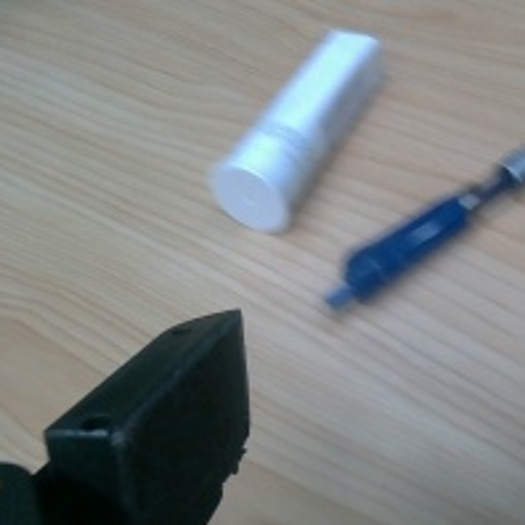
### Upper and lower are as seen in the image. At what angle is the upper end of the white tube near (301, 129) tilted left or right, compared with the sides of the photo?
34 degrees right

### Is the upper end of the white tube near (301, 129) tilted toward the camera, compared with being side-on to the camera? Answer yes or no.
No

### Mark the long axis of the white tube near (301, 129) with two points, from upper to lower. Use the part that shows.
(367, 31) and (238, 222)

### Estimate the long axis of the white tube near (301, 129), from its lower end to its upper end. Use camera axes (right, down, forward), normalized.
[0.44, -0.73, 0.52]

